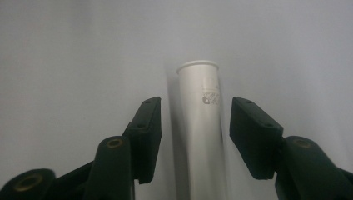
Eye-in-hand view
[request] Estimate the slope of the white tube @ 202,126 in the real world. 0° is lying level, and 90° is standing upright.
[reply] 3 deg
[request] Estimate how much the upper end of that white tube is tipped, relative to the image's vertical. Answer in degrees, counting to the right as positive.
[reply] -5
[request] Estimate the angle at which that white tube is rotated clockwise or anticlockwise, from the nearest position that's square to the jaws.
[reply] 4 deg anticlockwise
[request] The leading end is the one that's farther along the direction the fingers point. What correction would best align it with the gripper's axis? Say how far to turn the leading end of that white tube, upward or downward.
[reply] turn it 62 deg down
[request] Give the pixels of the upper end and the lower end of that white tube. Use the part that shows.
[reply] 197,60 and 209,199
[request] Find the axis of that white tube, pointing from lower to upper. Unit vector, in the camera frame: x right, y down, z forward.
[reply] x=-0.06, y=-0.98, z=0.17
